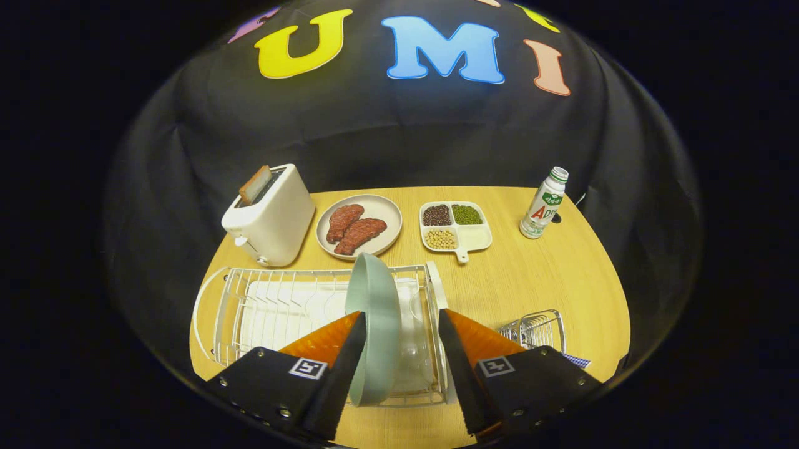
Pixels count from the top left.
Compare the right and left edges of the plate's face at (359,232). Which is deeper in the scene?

Left

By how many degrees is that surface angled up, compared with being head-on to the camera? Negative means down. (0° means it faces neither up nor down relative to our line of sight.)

43

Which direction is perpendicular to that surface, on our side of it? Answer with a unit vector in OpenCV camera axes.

x=-0.08, y=-0.70, z=-0.71

